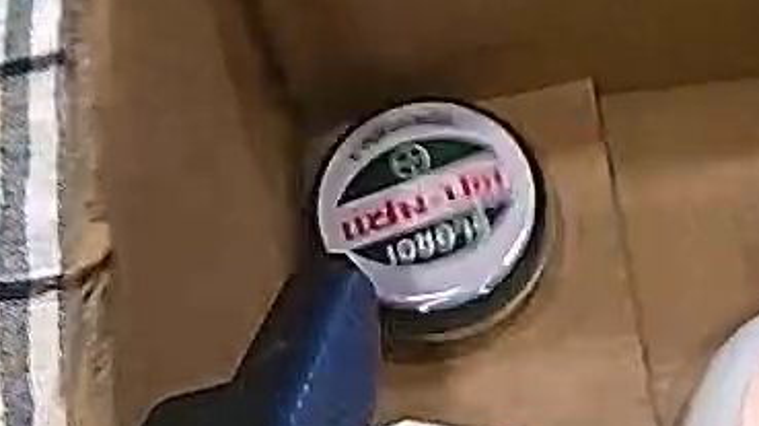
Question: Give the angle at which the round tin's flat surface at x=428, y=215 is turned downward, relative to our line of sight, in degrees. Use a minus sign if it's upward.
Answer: -18

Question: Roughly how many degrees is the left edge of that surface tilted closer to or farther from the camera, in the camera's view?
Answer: farther by 8°

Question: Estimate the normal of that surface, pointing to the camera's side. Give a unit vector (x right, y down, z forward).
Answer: x=-0.16, y=-0.31, z=-0.94

